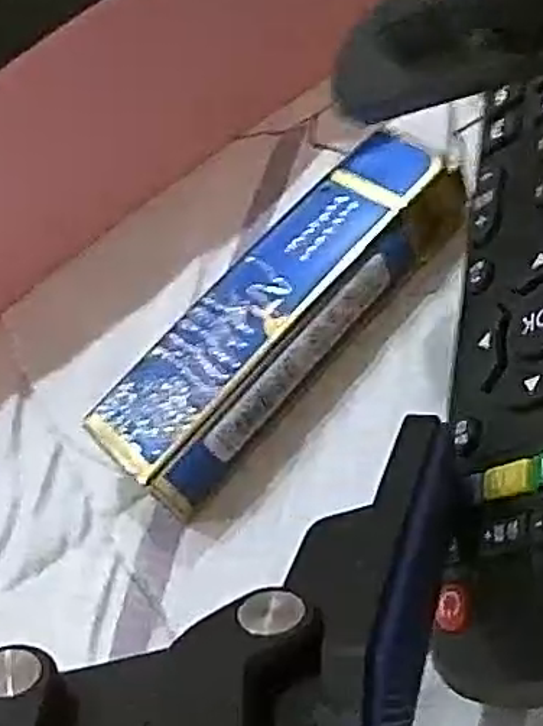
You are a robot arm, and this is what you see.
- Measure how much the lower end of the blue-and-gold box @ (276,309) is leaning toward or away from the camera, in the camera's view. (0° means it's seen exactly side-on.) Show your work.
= Ends: lower (124,469); upper (434,152)
Axis, upper to lower (right, down, forward): x=-0.68, y=0.71, z=-0.18
Result: toward the camera by 14°
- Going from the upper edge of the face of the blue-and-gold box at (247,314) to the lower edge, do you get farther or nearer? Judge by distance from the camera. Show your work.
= Normal (right, down, forward): x=-0.35, y=-0.52, z=-0.78
Result: nearer
